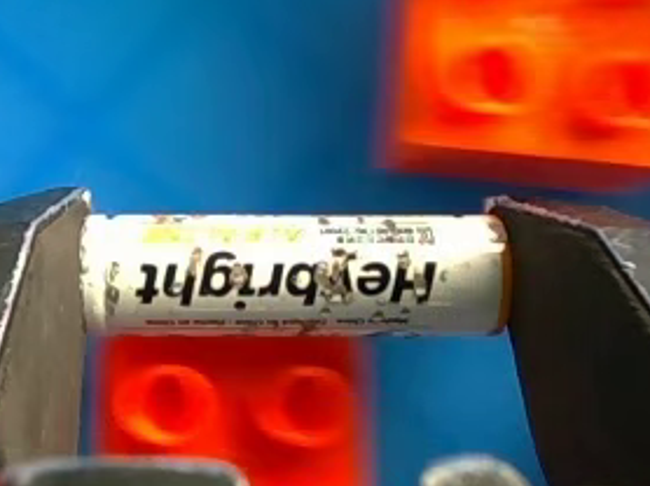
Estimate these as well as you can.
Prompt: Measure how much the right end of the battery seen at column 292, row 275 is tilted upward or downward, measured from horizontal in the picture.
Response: downward by 1°

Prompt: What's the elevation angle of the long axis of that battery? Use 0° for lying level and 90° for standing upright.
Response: 1°

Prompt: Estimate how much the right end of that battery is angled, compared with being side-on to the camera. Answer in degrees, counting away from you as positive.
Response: 6

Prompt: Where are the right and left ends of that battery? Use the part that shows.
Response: column 508, row 281 and column 81, row 270

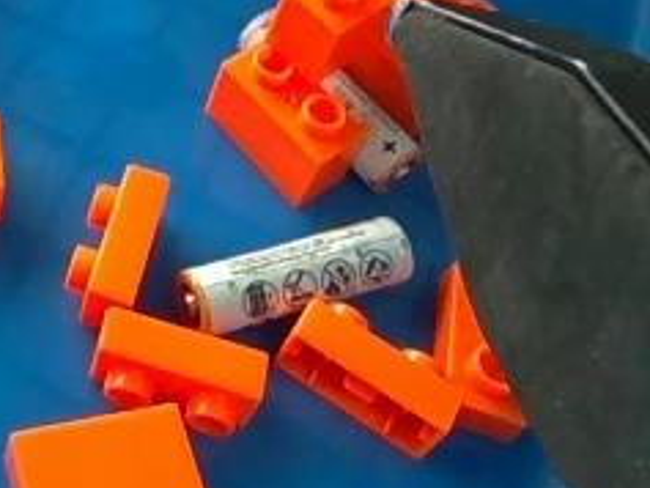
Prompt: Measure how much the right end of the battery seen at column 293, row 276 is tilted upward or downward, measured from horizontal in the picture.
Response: upward by 17°

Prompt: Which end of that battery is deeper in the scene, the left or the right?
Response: the right end

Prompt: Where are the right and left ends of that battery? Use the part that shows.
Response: column 408, row 242 and column 183, row 309

